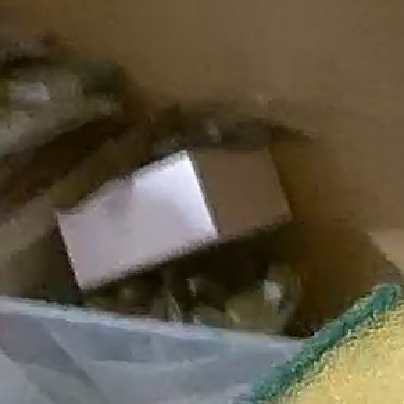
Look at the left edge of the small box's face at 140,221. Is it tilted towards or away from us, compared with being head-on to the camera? Away from us
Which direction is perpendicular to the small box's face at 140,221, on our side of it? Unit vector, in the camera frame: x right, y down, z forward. (-0.46, 0.16, -0.87)
